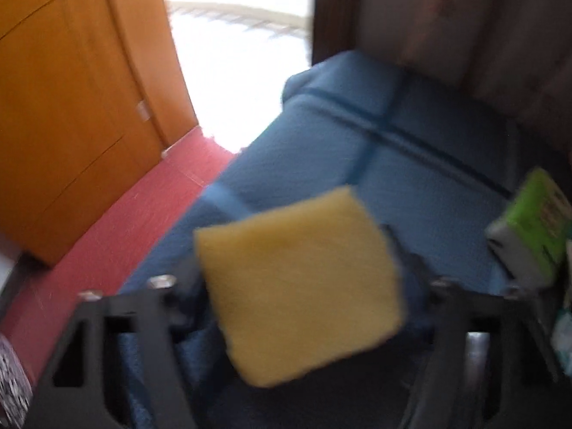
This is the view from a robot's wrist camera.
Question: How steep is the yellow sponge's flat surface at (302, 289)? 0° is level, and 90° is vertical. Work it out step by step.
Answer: Normal (right, down, forward): x=0.06, y=-0.41, z=-0.91
Up: x=-0.02, y=-0.44, z=-0.90
Result: 5 deg.

